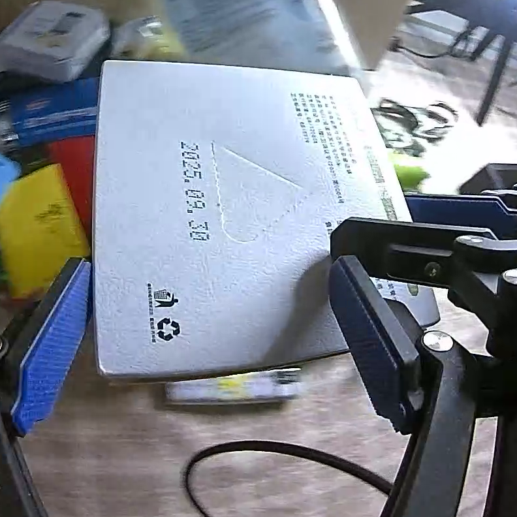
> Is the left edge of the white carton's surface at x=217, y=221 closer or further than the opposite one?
closer
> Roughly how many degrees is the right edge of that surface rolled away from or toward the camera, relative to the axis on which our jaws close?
away from the camera by 11 degrees
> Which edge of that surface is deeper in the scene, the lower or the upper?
the upper edge
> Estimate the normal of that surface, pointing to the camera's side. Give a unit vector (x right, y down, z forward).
x=0.31, y=-0.30, z=-0.90
